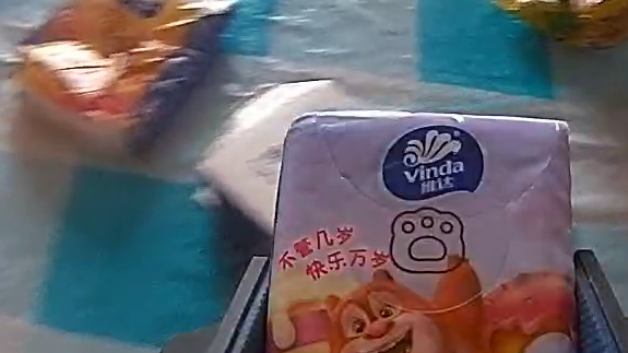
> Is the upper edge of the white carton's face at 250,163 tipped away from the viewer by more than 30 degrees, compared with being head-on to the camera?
yep
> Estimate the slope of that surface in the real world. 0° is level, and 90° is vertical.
13 degrees
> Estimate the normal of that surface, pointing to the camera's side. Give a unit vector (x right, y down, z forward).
x=-0.04, y=-0.65, z=-0.76
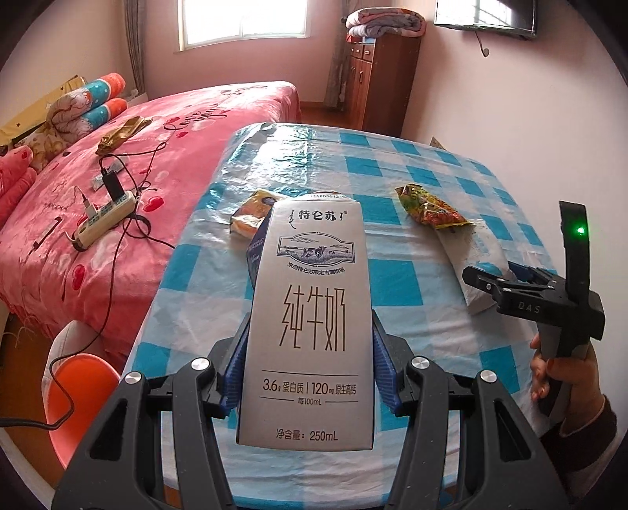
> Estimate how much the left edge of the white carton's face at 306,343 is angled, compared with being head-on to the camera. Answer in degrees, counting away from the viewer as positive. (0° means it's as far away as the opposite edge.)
-4
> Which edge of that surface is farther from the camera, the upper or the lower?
upper
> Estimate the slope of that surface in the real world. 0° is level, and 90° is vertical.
6 degrees
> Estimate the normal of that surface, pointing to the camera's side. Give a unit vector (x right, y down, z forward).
x=0.09, y=-0.53, z=-0.84
